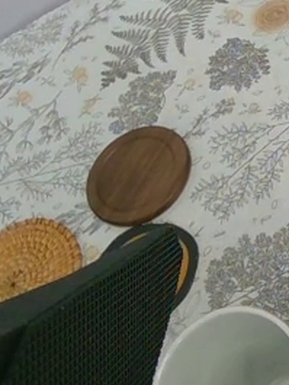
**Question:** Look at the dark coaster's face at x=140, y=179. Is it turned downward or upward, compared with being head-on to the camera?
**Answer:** Up.

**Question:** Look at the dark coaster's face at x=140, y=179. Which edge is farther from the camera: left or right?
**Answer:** Left.

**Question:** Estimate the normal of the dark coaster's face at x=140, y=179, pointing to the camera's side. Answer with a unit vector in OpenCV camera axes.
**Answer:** x=-0.48, y=-0.46, z=-0.75

